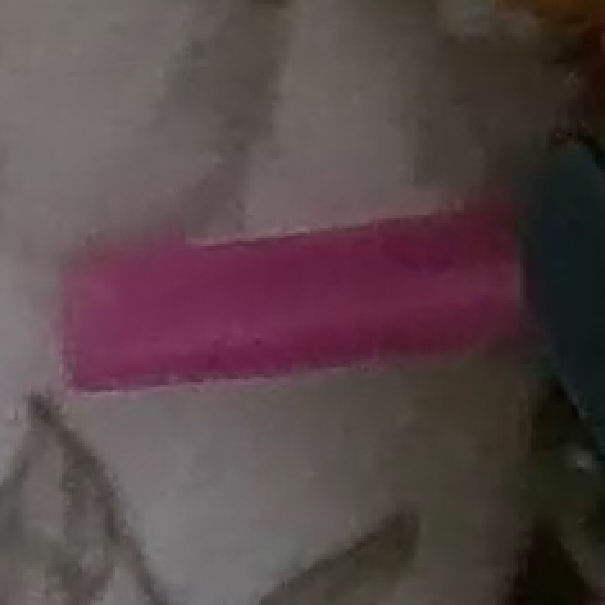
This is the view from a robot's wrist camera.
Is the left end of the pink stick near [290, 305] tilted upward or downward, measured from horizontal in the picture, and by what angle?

7° down

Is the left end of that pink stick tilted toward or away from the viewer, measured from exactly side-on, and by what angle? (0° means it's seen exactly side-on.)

3° toward

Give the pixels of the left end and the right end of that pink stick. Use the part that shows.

[58, 329] and [520, 271]

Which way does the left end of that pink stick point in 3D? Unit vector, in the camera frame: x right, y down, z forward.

x=-0.99, y=0.11, z=-0.06

